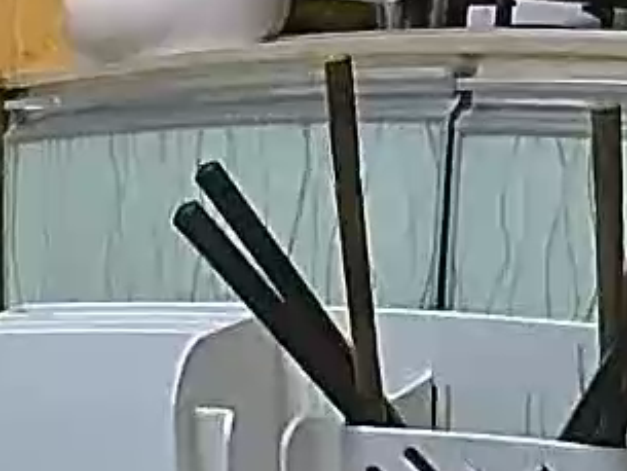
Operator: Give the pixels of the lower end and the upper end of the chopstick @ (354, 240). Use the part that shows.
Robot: (373, 425) and (338, 57)
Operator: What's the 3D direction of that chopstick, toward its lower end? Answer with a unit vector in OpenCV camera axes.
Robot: [0.12, 0.91, 0.39]
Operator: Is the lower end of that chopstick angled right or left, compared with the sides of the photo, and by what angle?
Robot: right by 6 degrees
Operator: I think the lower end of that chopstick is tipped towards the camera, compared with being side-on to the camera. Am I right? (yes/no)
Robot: no
